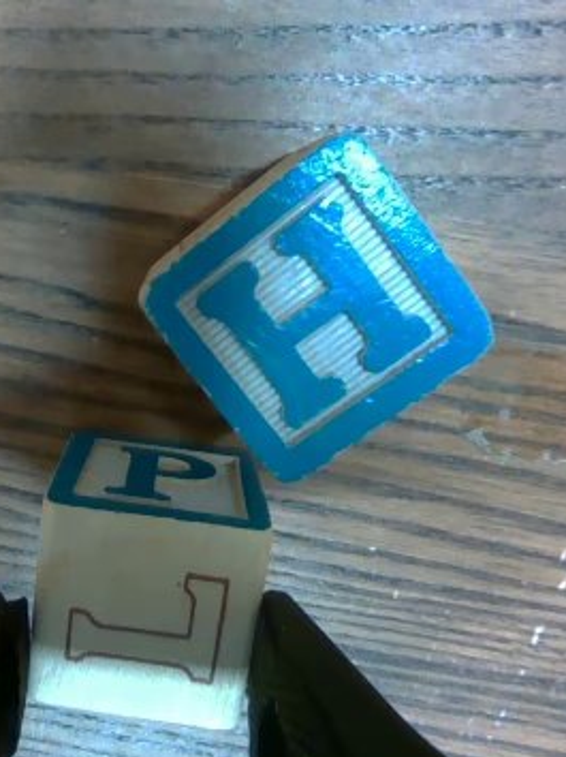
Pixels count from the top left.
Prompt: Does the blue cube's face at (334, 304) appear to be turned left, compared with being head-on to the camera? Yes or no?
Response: no

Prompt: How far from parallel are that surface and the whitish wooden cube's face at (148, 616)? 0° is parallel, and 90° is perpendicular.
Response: 5°

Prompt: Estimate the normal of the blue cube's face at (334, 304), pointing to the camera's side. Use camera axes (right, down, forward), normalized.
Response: (0.14, 0.23, -0.96)

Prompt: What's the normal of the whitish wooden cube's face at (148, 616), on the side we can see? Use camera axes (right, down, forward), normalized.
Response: (0.16, 0.13, -0.98)

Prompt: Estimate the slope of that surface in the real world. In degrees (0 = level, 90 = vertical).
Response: 6°

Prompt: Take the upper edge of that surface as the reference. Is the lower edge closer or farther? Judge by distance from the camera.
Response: farther

